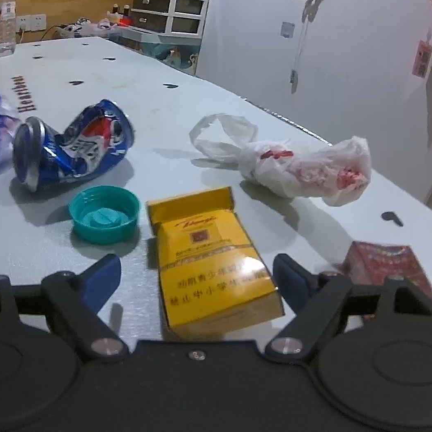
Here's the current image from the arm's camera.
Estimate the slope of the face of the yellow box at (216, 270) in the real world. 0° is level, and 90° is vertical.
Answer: 20 degrees
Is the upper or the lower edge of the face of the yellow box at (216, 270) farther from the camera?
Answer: the upper edge
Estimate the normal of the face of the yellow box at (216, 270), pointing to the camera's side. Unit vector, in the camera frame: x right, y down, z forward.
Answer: [-0.18, -0.73, -0.66]
